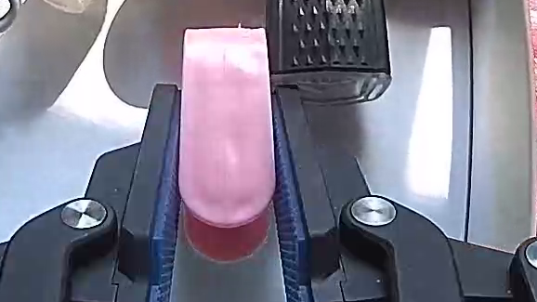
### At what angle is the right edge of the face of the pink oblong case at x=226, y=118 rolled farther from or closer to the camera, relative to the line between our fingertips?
5° closer

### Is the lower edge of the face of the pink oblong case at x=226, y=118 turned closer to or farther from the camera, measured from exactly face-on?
closer

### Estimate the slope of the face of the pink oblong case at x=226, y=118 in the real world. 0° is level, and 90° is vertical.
9°

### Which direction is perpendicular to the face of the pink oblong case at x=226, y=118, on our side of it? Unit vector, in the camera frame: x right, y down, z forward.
[-0.01, -0.43, -0.90]

